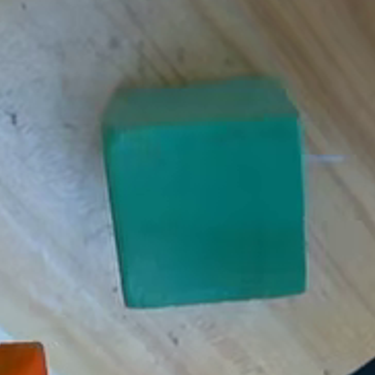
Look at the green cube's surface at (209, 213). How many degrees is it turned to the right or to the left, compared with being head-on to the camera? 2 degrees right
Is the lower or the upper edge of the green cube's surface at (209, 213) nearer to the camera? upper
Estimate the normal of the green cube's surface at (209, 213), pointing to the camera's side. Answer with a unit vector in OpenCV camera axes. (0.01, 0.29, -0.96)
